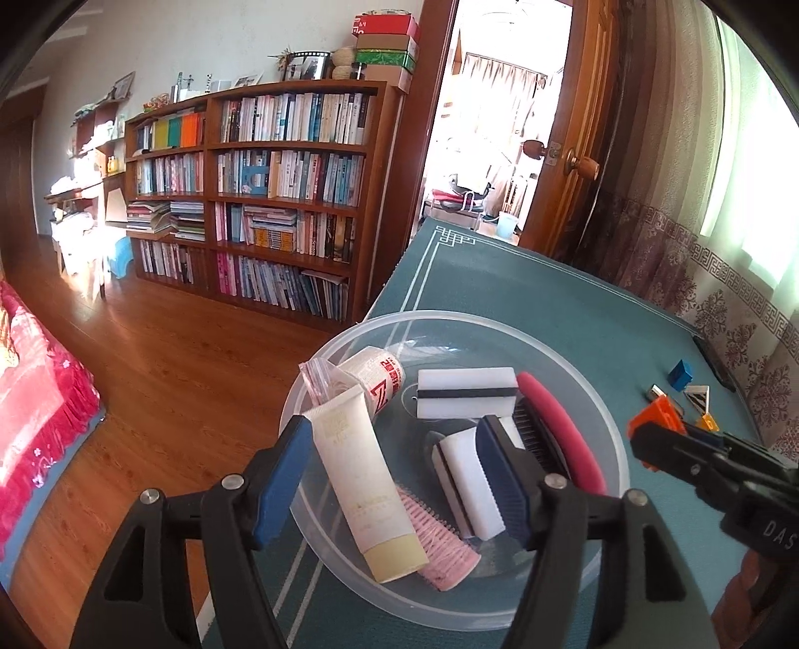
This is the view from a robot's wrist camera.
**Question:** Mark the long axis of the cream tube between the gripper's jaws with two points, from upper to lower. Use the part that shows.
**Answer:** (330, 394) and (402, 576)

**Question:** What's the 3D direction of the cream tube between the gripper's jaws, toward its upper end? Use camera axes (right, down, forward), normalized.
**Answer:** x=-0.38, y=-0.71, z=0.60

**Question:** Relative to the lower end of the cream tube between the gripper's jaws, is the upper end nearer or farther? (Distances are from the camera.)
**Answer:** farther

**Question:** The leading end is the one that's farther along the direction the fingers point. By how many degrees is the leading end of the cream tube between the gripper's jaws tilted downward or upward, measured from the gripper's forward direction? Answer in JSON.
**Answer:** {"direction": "up", "degrees": 37}

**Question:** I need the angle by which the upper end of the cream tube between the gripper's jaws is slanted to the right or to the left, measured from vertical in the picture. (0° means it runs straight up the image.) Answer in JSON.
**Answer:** {"direction": "left", "degrees": 21}

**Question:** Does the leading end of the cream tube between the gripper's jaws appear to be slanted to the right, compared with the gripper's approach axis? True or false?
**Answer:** false

